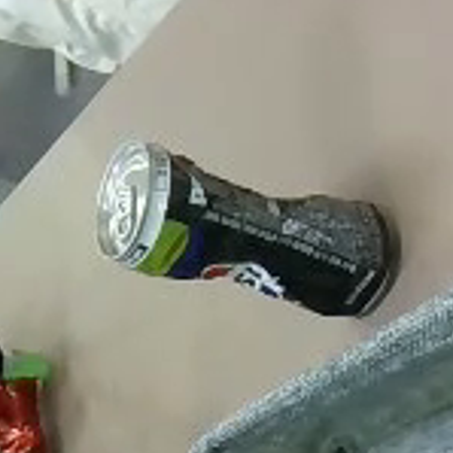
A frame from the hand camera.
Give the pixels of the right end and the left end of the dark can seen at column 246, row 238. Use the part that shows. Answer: column 396, row 274 and column 94, row 205
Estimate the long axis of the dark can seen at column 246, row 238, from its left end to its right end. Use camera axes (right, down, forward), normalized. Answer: x=0.89, y=0.20, z=0.42
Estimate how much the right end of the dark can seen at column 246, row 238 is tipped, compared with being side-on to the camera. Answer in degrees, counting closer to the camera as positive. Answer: -27
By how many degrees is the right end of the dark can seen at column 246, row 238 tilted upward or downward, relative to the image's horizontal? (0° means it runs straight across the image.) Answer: 13° downward
